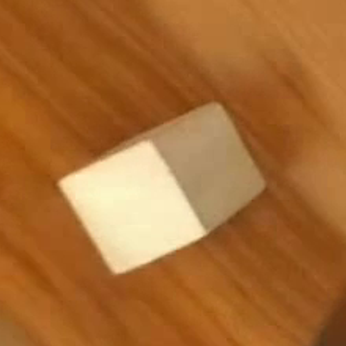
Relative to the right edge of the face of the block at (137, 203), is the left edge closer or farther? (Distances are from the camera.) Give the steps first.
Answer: Normal (right, down, forward): x=-0.43, y=0.35, z=-0.83
Result: farther
